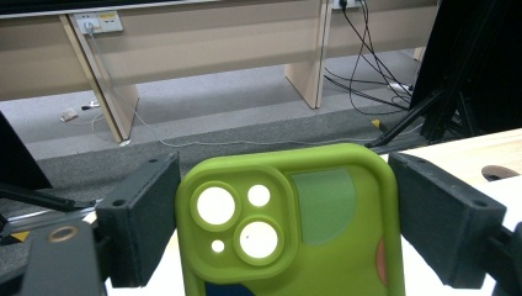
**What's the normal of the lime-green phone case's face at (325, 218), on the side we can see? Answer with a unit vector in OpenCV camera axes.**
[0.03, 0.06, -1.00]

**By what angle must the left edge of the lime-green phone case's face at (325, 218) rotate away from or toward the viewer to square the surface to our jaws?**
Turn it away from the viewer by 2 degrees.

